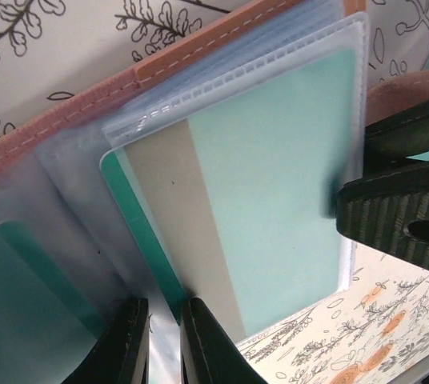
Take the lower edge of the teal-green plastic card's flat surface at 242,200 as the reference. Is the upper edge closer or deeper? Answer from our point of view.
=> closer
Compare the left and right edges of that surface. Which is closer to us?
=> left
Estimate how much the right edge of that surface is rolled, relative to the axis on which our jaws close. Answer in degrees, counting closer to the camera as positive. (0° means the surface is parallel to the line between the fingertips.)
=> -21
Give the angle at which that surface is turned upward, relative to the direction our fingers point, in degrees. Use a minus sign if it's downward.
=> -8
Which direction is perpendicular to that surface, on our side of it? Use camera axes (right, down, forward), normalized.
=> x=0.47, y=0.51, z=-0.72
